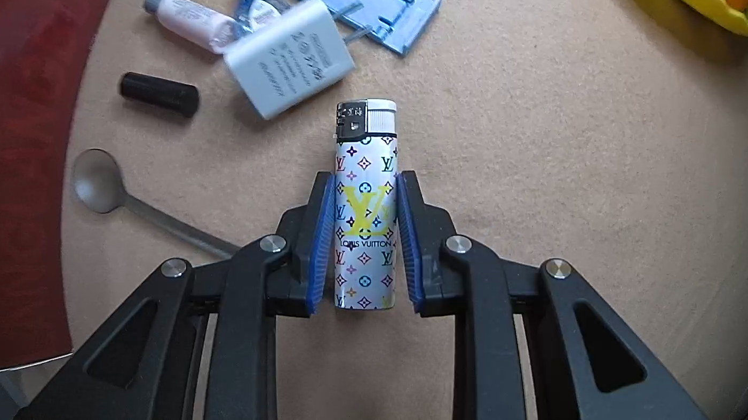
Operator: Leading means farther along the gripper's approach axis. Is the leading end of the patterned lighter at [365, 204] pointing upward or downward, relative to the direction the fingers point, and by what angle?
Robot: Upward by 60°.
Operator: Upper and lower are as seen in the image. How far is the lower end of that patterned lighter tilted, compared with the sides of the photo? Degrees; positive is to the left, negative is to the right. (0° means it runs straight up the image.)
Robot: 1
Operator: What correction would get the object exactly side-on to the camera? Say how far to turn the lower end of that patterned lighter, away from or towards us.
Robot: Turn it towards us by 5°.
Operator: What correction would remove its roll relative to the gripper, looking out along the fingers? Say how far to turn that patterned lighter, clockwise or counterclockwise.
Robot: Turn it counterclockwise by 1°.
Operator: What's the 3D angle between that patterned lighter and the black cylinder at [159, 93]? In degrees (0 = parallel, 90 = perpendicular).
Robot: 79°.
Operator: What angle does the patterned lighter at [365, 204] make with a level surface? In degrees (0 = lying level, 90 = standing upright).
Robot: 4°.
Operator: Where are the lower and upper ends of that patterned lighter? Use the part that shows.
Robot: [364, 309] and [366, 99]
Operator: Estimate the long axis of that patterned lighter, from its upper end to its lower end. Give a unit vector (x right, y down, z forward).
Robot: [-0.01, 1.00, 0.09]
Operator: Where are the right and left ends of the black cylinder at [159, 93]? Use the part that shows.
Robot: [199, 103] and [120, 82]
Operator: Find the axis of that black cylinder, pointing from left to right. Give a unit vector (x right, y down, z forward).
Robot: [0.98, 0.19, 0.03]
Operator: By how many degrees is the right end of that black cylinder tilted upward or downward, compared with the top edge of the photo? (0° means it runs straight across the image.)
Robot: Downward by 15°.
